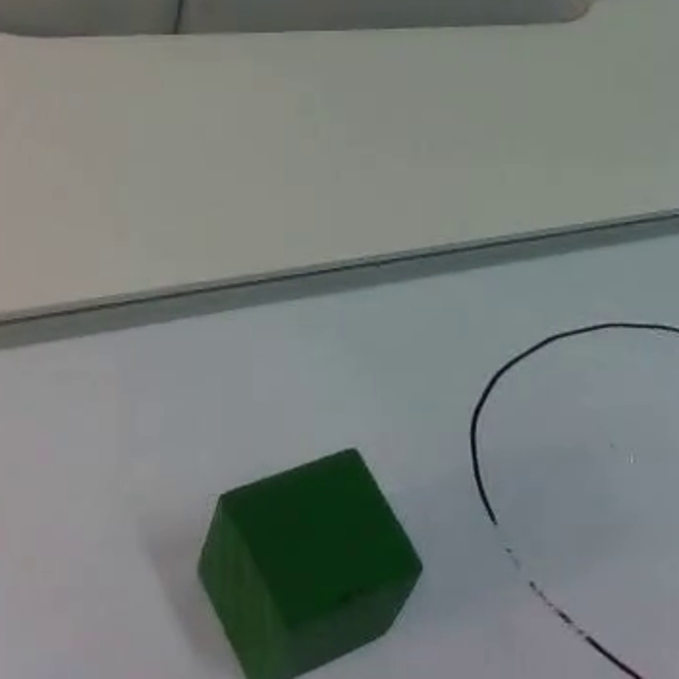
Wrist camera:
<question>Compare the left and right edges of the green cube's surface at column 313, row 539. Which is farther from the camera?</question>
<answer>Right</answer>
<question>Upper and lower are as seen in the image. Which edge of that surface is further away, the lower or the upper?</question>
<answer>Upper</answer>
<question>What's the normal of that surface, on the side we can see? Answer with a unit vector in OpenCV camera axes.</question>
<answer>x=0.20, y=-0.60, z=-0.78</answer>
